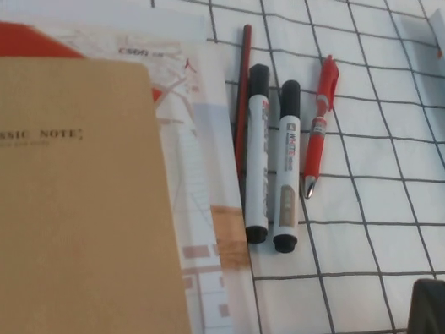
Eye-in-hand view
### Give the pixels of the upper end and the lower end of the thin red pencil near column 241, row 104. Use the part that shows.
column 247, row 24 and column 236, row 178

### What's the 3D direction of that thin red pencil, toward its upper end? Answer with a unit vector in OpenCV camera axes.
(0.07, -0.81, 0.58)

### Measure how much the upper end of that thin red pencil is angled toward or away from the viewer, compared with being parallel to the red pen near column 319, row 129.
toward the viewer by 1°

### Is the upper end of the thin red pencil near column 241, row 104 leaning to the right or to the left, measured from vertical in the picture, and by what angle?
to the right by 4°

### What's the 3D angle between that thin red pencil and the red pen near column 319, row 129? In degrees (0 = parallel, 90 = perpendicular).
10°

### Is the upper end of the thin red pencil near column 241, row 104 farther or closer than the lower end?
farther

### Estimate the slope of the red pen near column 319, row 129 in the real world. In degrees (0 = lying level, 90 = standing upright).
0°

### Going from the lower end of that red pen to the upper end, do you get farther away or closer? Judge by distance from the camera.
farther away

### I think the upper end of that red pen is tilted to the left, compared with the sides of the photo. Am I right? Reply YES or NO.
NO

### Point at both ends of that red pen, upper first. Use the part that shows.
column 332, row 55 and column 306, row 198

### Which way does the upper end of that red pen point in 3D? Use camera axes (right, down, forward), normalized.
(0.24, -0.77, 0.59)

